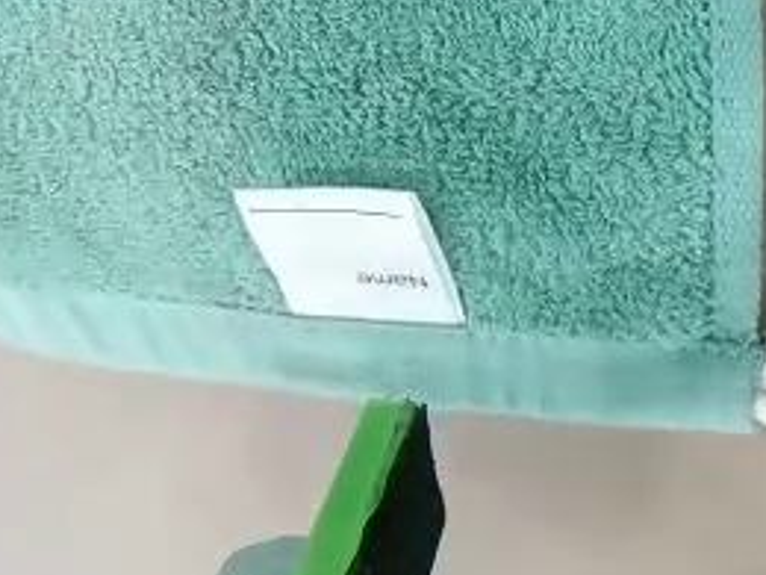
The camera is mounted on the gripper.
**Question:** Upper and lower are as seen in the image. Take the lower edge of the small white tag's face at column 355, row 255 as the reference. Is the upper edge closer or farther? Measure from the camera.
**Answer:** closer

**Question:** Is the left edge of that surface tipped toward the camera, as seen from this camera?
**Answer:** nope

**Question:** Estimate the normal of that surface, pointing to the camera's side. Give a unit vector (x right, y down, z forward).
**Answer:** (-0.34, 0.52, -0.78)

